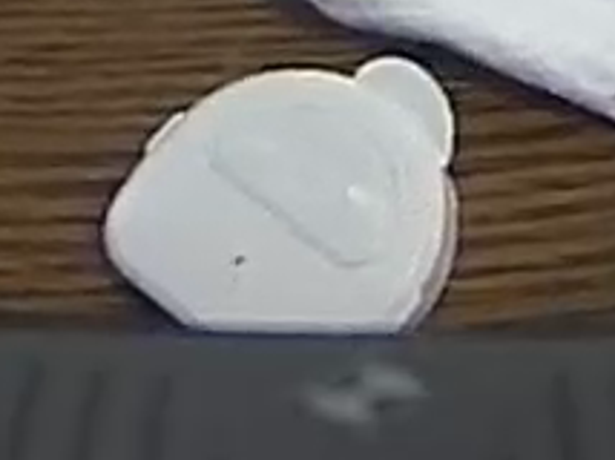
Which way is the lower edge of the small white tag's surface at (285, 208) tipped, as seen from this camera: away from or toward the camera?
toward the camera
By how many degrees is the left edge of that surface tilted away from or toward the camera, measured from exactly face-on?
away from the camera by 6 degrees
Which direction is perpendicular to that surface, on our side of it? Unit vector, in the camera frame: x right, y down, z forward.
x=-0.09, y=-0.29, z=-0.95
